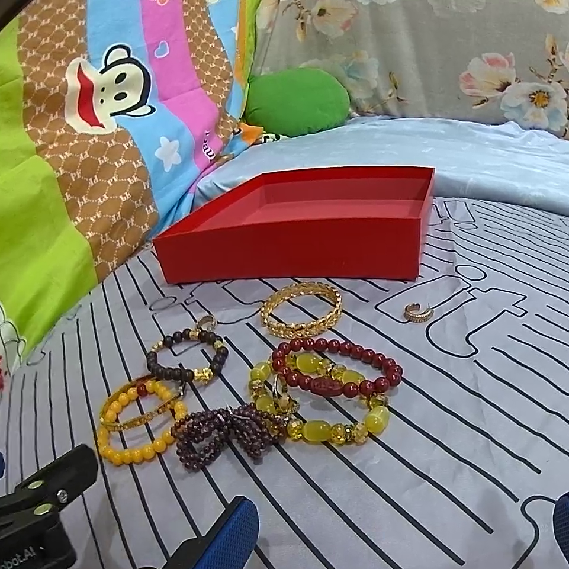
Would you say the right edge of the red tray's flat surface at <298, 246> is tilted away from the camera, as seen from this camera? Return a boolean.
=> false
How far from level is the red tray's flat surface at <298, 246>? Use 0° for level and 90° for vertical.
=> 89°
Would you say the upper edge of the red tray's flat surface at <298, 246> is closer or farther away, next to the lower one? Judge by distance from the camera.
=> closer
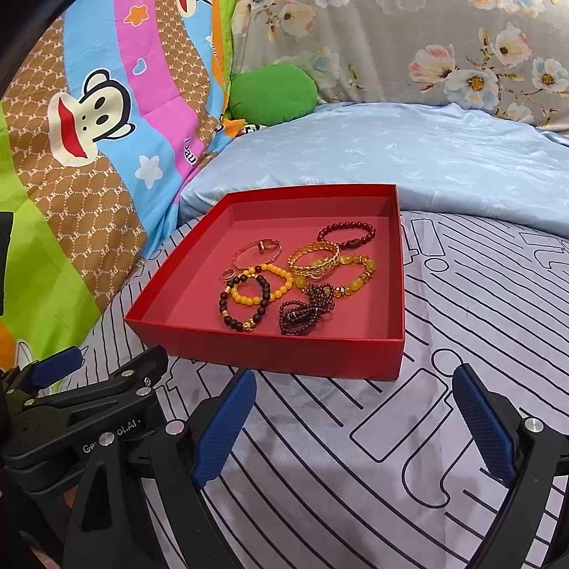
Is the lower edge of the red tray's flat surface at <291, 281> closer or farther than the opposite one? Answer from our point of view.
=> closer
